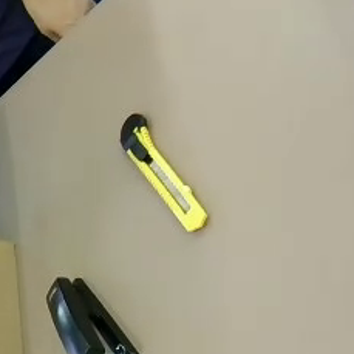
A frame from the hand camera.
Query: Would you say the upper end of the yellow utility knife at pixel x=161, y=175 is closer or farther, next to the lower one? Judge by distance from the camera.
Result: farther
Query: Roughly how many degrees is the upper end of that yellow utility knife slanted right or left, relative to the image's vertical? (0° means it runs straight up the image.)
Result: 37° left
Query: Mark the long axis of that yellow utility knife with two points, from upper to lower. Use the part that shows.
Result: x=120, y=124 and x=200, y=227
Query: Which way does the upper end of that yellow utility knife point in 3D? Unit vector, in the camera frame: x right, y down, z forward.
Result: [-0.51, -0.63, 0.59]
